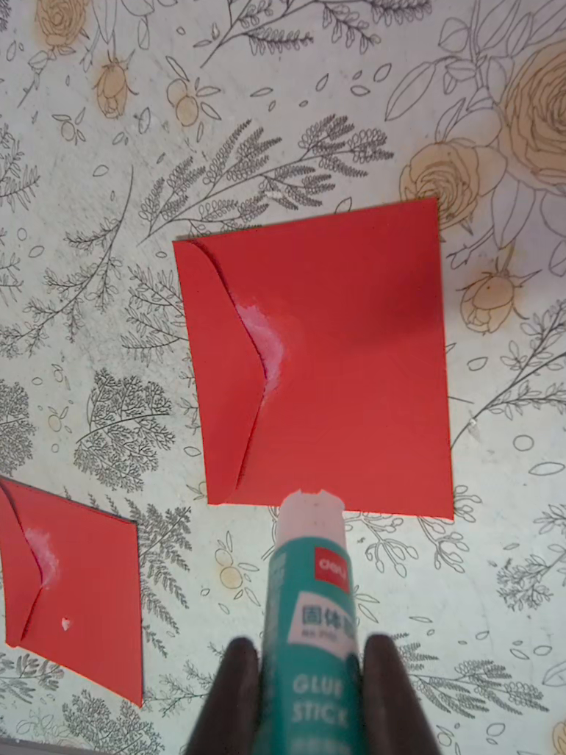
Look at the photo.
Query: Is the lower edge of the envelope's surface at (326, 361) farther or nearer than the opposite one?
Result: Farther.
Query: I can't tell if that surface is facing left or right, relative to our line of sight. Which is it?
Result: Left.
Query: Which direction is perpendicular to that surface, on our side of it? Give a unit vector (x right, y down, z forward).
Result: (-0.39, 0.21, -0.89)
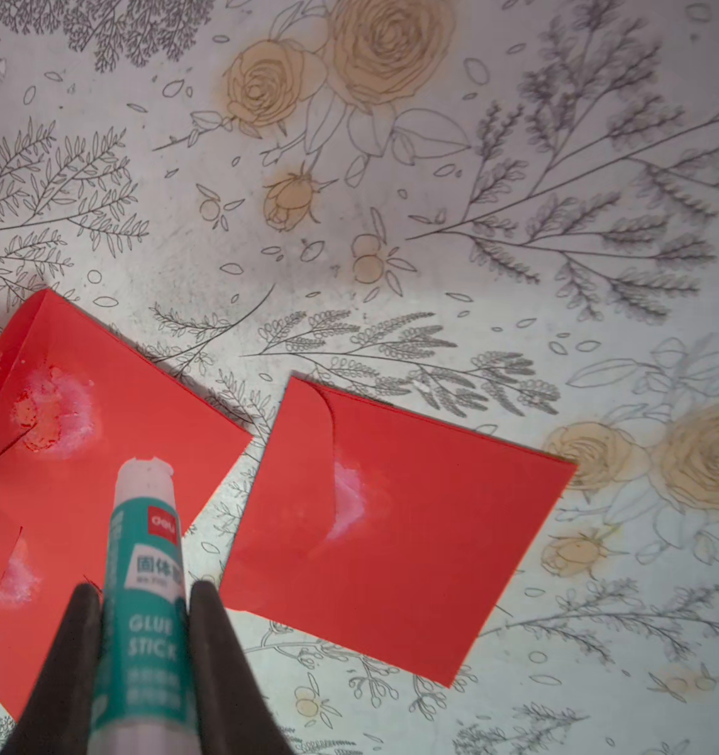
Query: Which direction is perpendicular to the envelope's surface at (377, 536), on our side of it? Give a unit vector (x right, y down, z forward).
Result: (0.24, 0.26, -0.93)
